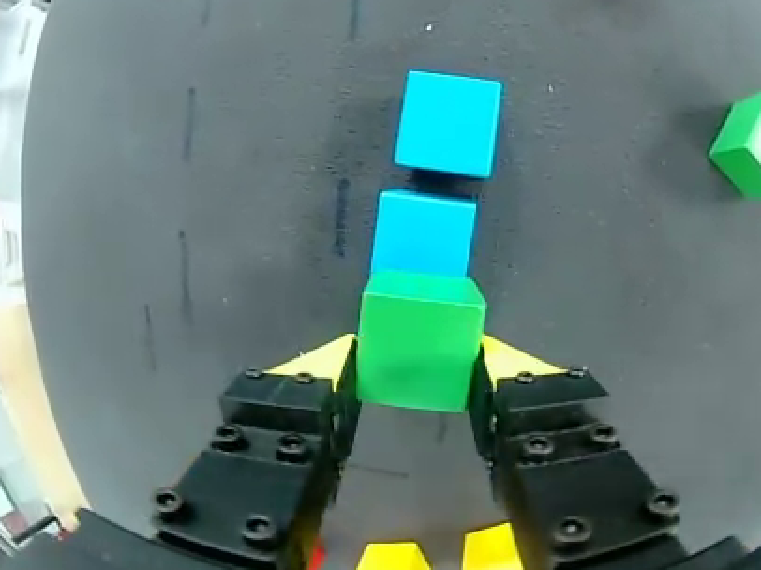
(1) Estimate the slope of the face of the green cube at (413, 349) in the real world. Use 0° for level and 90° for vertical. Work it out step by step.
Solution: Normal (right, down, forward): [-0.13, 0.18, -0.98]
Up: [-0.24, 0.23, -0.95]
Result: 7°
